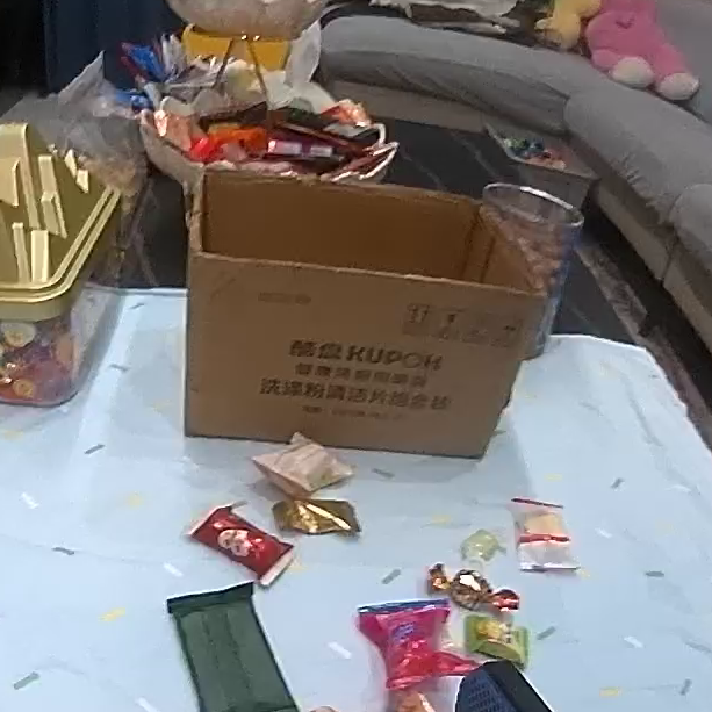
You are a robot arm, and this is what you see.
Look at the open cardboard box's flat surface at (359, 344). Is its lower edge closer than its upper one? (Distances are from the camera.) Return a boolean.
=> False
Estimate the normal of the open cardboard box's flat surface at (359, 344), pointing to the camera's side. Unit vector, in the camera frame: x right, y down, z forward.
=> (0.10, 0.60, -0.79)
